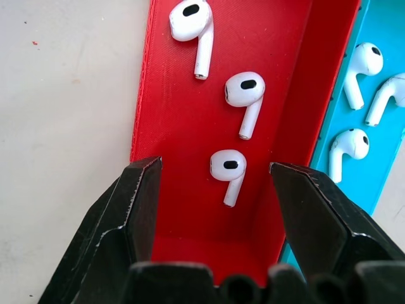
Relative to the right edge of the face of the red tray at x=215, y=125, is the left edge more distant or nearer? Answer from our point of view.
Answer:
Nearer
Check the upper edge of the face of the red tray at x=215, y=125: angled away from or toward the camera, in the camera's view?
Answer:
Toward the camera
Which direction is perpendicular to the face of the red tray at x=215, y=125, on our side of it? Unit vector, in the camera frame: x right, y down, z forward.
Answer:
(0.14, 0.27, -0.95)
